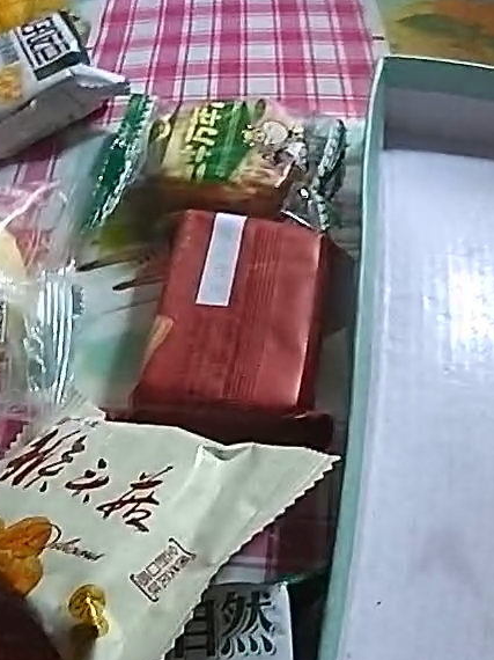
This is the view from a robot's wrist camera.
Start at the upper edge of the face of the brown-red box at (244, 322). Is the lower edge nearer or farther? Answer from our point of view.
nearer
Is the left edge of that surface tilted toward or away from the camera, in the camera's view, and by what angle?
6 deg away from the camera
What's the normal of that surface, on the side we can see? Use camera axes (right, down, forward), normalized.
(-0.09, -0.58, -0.81)
